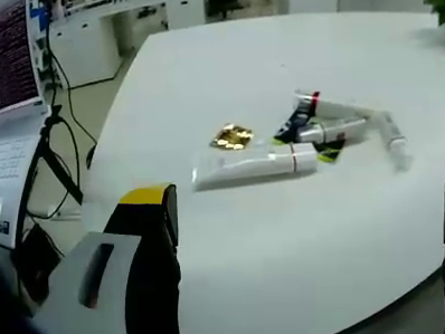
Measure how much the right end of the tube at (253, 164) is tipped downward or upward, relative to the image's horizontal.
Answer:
Upward by 7°
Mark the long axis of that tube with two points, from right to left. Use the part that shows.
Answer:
(317, 154) and (190, 170)
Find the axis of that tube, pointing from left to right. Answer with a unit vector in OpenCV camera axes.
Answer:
[0.97, -0.12, -0.20]
